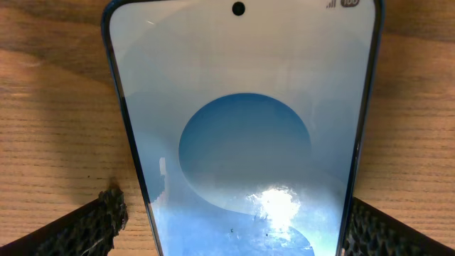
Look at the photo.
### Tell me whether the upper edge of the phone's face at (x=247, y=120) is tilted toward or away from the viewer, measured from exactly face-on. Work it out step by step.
Normal (right, down, forward): (-0.02, 0.38, -0.93)
Result: Toward

